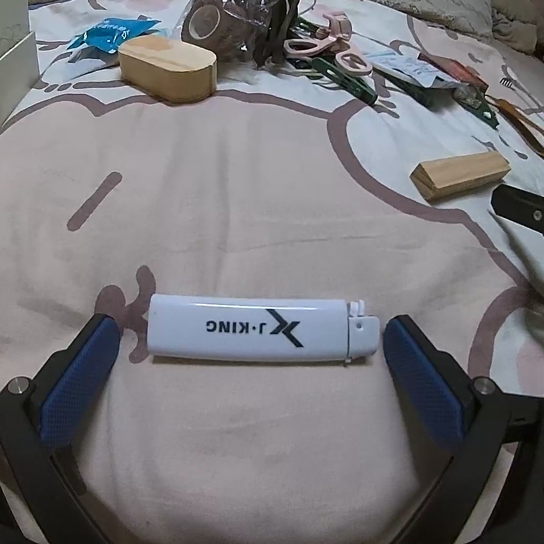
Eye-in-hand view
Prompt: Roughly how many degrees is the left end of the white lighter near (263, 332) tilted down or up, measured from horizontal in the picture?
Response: 2 deg up.

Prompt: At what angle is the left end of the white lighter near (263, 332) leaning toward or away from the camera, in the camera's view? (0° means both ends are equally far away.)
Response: 6 deg toward the camera.

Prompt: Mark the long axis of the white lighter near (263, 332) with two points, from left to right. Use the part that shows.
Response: (147, 323) and (379, 331)

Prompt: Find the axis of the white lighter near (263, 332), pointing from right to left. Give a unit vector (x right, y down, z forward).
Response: x=-0.99, y=-0.05, z=-0.10

